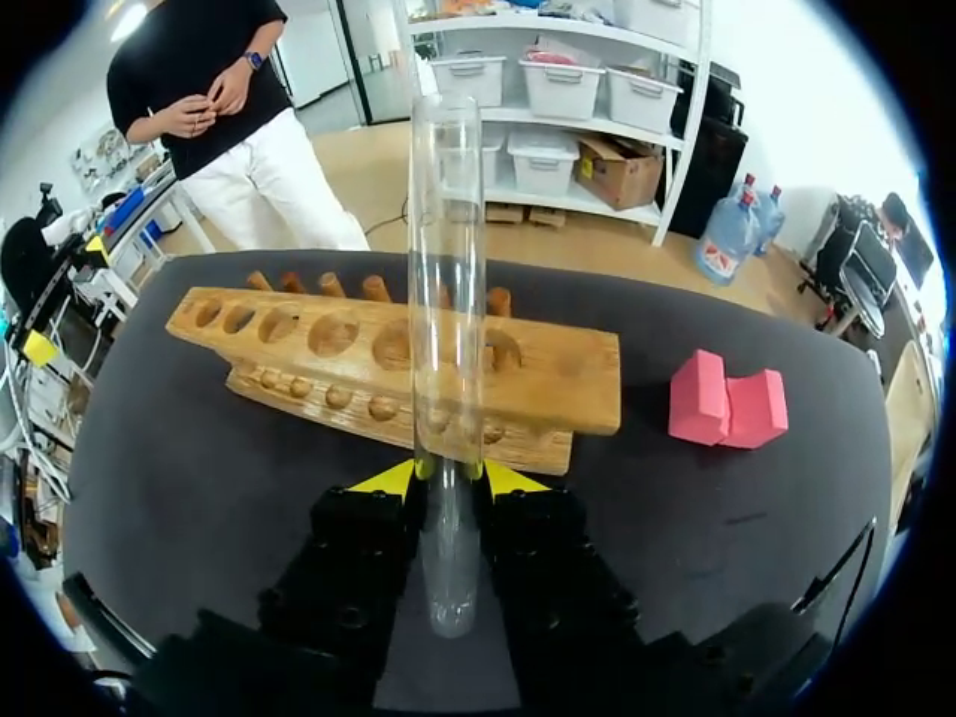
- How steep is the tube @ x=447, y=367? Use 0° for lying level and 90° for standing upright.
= 32 degrees.
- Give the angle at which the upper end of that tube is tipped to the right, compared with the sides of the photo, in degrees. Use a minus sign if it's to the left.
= 0
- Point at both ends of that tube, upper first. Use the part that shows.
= x=449, y=94 and x=452, y=637
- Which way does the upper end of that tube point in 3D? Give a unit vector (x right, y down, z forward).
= x=0.00, y=-1.00, z=-0.05
